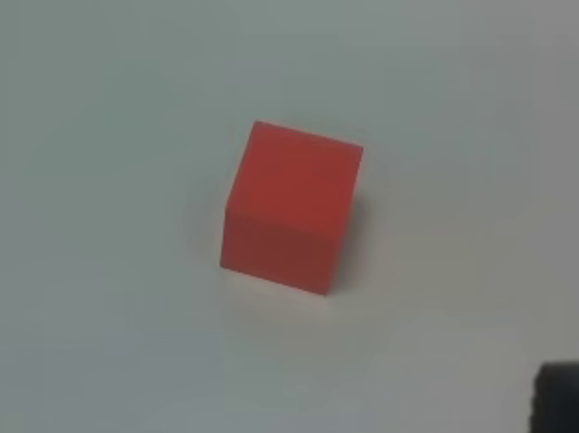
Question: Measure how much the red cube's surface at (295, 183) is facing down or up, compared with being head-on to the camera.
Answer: 34° up

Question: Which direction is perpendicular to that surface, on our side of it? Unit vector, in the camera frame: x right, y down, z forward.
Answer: x=0.09, y=-0.54, z=-0.84

